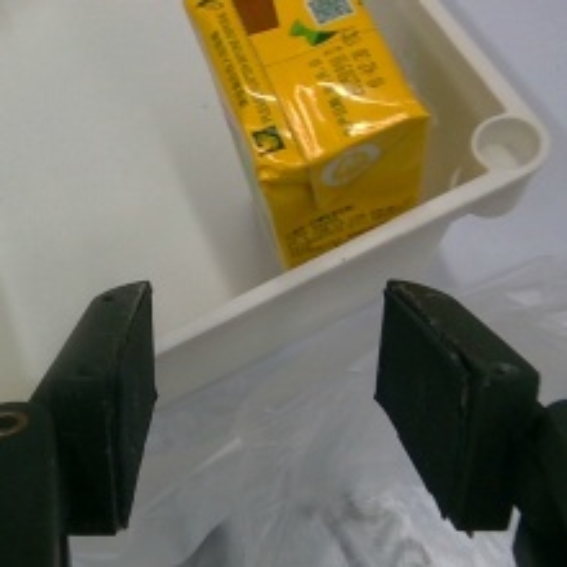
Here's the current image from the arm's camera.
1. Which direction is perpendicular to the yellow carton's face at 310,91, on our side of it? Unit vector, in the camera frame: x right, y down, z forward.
(-0.13, -0.31, -0.94)
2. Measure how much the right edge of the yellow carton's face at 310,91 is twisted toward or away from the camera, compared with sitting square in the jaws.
13 degrees toward the camera.
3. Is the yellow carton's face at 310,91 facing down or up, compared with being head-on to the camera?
Up.
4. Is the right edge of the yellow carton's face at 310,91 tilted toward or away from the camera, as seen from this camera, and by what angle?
7 degrees toward the camera.
